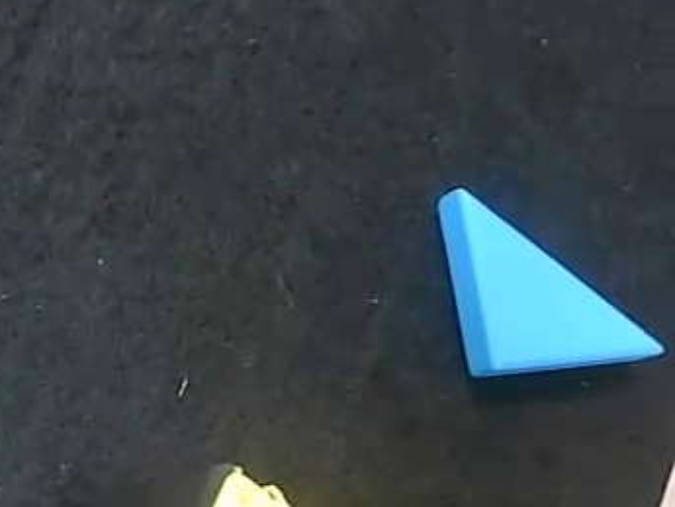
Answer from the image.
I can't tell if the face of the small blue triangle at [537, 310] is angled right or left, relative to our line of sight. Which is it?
right
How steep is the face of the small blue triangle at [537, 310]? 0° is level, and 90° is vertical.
2 deg
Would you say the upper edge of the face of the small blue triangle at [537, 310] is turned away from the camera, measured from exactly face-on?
yes
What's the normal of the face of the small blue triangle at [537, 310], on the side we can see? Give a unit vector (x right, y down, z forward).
[0.37, -0.25, -0.90]
